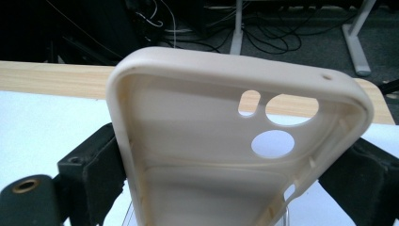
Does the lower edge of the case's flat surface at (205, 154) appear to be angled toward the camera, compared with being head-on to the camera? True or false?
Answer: false
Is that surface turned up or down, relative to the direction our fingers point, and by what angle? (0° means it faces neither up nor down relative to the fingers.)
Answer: down by 16°
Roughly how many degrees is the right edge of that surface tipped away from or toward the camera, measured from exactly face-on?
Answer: toward by 2°
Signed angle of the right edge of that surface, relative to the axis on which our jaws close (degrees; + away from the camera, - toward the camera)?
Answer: -3
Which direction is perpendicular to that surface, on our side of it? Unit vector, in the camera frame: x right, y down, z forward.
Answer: [-0.05, 0.56, -0.83]
